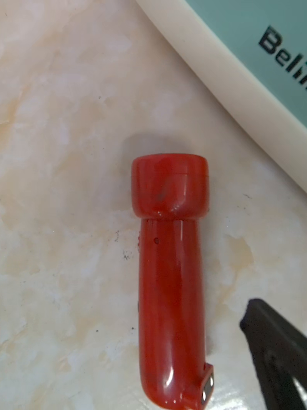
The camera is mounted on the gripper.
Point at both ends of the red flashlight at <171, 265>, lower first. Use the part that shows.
<169, 408> and <173, 154>
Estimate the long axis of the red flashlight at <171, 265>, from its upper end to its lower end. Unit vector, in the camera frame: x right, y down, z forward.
(-0.03, 1.00, 0.01)
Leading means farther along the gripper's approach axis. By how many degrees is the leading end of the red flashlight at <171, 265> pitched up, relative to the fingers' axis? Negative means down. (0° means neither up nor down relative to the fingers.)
58
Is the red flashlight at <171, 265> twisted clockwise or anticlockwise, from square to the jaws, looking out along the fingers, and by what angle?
Clockwise by 2 degrees
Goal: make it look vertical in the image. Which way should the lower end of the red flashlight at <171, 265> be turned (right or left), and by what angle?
Turn it right by 1 degree
